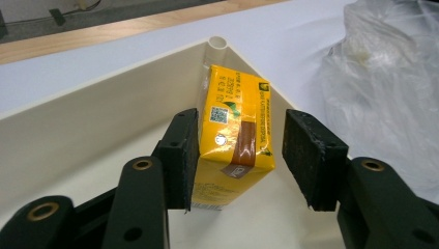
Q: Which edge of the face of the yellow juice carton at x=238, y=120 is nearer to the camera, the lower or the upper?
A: the lower edge
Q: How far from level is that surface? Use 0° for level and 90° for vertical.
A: 2°
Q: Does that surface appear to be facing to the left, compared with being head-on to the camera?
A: no
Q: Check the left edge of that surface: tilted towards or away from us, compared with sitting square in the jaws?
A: towards us
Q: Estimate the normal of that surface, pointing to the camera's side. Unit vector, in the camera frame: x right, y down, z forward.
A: (0.18, -0.48, -0.86)
